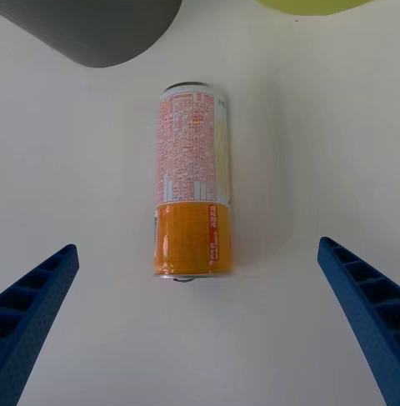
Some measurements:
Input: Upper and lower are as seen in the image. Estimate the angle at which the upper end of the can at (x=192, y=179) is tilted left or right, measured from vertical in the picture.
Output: Right by 2 deg
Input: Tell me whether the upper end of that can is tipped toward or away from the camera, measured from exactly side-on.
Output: Away
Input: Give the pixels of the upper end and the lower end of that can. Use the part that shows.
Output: (x=195, y=82) and (x=189, y=280)
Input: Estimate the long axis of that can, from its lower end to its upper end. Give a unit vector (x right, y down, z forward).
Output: (0.02, -0.99, 0.17)
